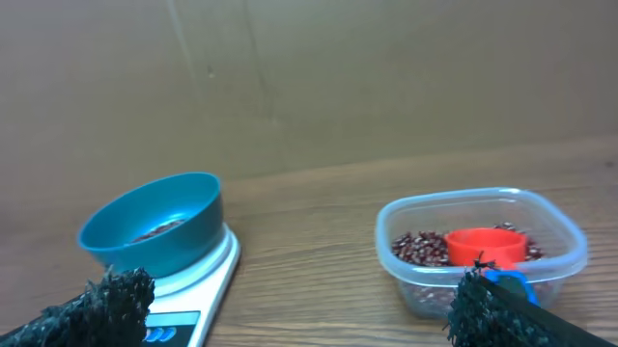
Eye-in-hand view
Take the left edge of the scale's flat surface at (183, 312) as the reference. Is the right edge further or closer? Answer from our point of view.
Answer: Closer.
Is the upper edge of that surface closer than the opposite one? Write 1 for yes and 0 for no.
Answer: 0
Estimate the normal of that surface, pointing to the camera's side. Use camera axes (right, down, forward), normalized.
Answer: [-0.18, -0.84, -0.51]
